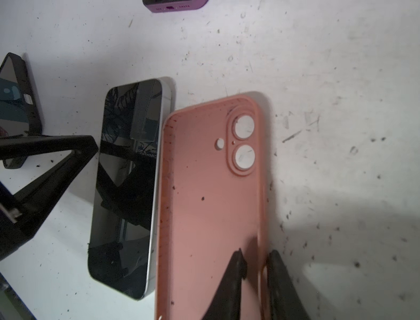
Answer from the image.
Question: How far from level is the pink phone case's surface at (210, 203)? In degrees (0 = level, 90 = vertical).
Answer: 1 deg.

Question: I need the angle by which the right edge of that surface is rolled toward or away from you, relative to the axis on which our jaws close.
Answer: Toward by 23 deg.

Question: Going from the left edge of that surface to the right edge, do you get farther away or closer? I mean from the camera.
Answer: Closer.

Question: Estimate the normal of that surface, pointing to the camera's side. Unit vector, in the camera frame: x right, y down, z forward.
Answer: (-0.59, -0.08, -0.81)

